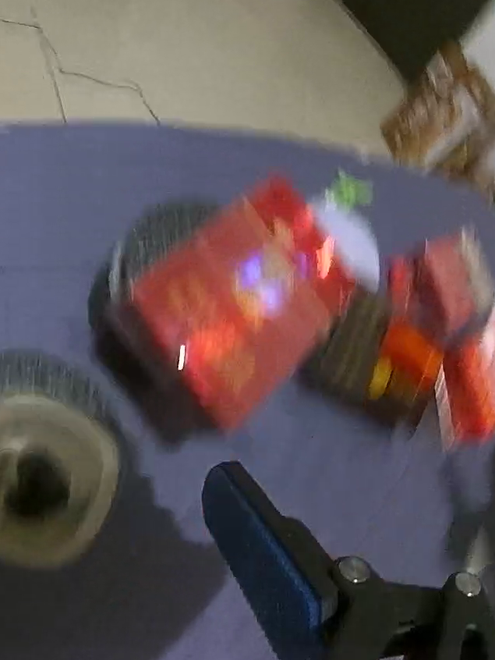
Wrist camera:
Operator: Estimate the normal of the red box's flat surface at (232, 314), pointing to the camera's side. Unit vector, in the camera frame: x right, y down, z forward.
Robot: (0.55, -0.22, -0.80)
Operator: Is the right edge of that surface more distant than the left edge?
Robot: yes
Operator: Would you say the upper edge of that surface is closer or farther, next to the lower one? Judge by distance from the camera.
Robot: farther
